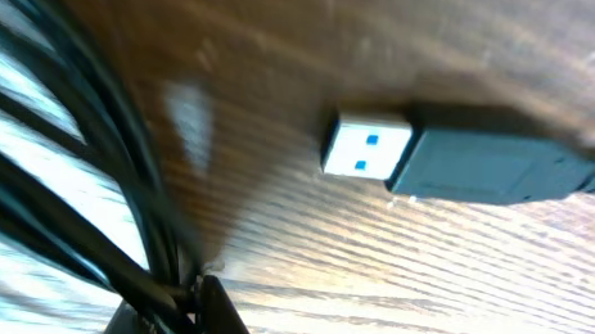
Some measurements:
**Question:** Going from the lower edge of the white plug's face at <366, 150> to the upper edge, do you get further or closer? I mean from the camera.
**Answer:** Closer.

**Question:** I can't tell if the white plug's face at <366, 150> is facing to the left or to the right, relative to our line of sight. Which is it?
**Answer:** To the right.

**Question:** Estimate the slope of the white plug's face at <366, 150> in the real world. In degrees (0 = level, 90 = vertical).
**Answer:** 4°.

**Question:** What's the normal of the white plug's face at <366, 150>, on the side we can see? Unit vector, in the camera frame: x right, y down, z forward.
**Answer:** [0.11, 0.70, -0.71]

